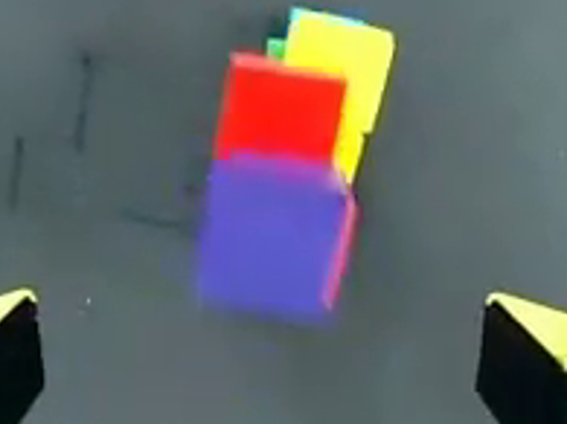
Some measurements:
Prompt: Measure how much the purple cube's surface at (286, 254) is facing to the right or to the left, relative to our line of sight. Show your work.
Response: Normal (right, down, forward): [-0.07, 0.31, -0.95]
Result: 4° left

